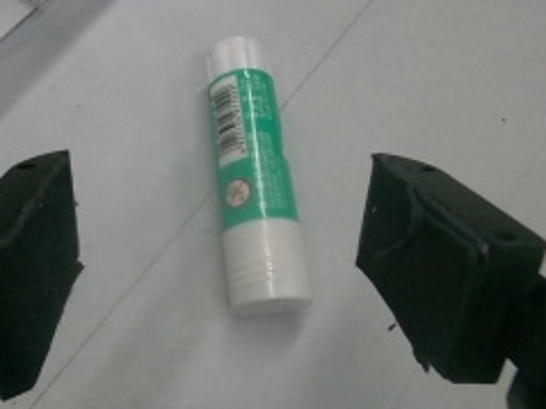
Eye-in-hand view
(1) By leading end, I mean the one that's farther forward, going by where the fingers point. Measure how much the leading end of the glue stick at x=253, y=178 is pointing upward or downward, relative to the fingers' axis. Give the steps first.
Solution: Ends: upper x=233, y=37; lower x=272, y=312
Axis, lower to upper (right, down, forward): [-0.14, -0.92, 0.37]
Fingers: [-0.16, -0.24, 0.96]
Result: Upward by 53°.
